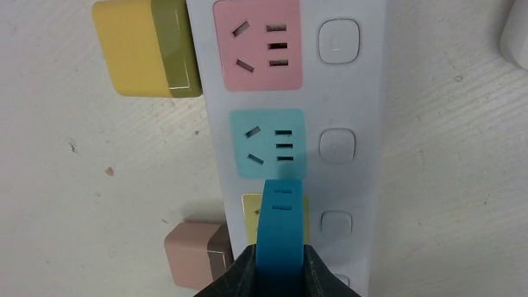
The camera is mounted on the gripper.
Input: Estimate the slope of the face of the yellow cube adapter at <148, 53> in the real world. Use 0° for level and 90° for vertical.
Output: 6 degrees
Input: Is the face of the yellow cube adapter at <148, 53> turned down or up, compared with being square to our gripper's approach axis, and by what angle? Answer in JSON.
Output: {"direction": "up", "degrees": 18}
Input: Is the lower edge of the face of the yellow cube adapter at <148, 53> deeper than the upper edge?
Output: Yes
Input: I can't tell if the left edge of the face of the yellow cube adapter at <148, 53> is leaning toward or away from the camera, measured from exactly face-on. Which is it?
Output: Away
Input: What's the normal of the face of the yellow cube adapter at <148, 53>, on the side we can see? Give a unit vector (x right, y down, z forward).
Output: x=-0.33, y=0.36, z=-0.87
